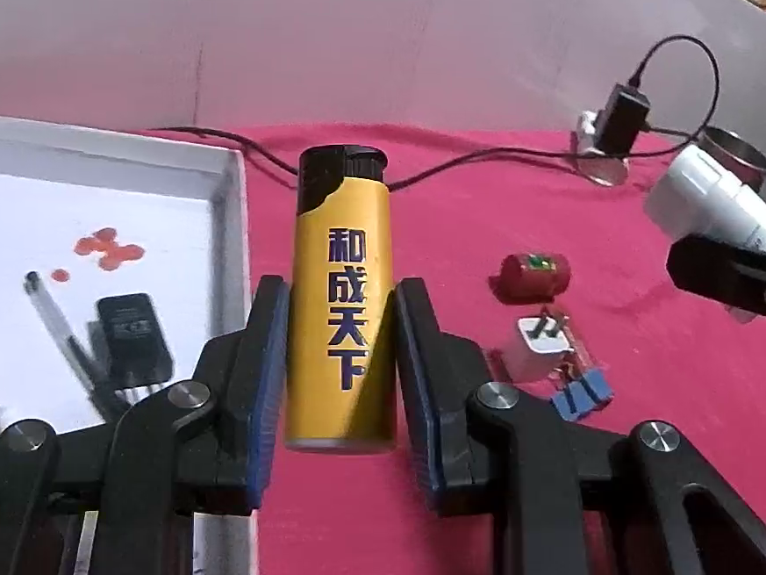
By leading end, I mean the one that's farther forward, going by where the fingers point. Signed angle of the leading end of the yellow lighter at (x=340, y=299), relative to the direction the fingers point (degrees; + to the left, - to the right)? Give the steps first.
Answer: Ends: upper (x=341, y=145); lower (x=339, y=451)
Axis, lower to upper (right, down, forward): x=-0.04, y=-0.89, z=0.45
Fingers: x=-0.09, y=-0.47, z=0.88
Result: -1
